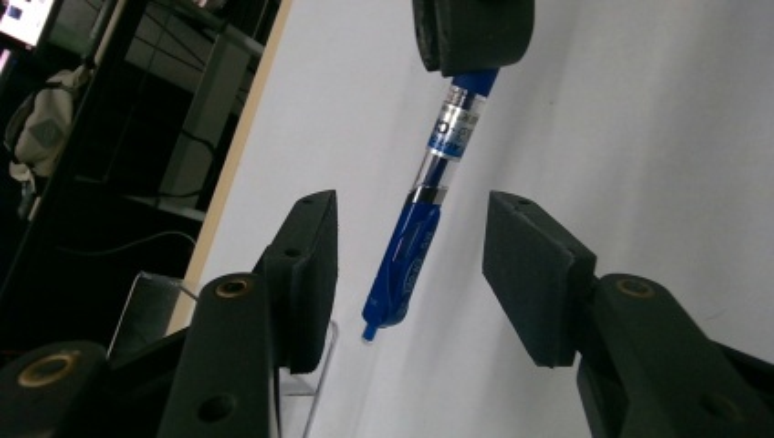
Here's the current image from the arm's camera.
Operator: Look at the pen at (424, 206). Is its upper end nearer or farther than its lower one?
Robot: Nearer.
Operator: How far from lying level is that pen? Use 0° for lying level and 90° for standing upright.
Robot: 15 degrees.
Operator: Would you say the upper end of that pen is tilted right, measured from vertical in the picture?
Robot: Yes.
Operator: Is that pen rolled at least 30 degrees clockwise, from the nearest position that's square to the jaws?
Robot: No.
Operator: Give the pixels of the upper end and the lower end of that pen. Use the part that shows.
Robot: (480, 63) and (370, 342)
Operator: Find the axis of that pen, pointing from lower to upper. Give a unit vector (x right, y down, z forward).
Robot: (0.33, -0.90, -0.30)
